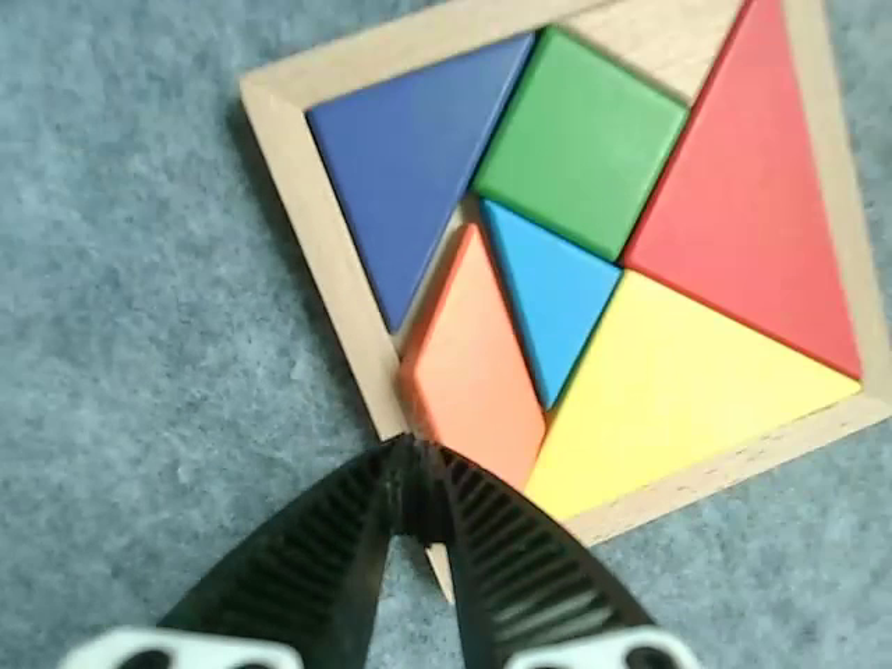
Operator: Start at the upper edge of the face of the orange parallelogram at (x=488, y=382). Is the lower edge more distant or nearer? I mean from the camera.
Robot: More distant
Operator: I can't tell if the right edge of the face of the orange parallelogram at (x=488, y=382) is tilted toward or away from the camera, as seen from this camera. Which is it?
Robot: Away
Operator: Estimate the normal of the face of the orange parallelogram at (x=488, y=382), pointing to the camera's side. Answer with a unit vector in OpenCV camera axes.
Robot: (0.22, 0.12, -0.97)
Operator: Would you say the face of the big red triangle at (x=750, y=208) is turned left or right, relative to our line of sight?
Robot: Right
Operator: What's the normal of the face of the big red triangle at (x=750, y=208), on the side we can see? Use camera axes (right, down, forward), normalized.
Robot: (0.15, 0.16, -0.98)
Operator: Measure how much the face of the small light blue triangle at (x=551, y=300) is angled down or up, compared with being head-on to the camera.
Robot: Down by 5 degrees
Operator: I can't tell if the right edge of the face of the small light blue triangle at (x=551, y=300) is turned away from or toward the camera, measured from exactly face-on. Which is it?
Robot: Away
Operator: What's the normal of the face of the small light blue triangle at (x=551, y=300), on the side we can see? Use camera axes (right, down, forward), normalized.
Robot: (0.13, 0.14, -0.98)
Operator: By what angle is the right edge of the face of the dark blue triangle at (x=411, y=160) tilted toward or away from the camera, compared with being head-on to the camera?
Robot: Away by 4 degrees
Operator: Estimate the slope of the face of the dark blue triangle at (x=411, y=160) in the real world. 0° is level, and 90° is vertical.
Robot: 1 degree
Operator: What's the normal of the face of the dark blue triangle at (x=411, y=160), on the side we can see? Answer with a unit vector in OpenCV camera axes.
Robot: (0.13, 0.15, -0.98)
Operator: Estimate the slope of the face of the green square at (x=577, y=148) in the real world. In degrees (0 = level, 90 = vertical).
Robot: 1 degree
